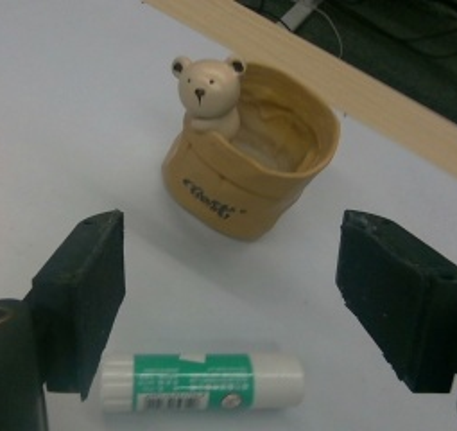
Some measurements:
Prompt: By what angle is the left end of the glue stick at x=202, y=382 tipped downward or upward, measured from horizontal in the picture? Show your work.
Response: Ends: left x=100, y=385; right x=304, y=380
Result: 1 deg down

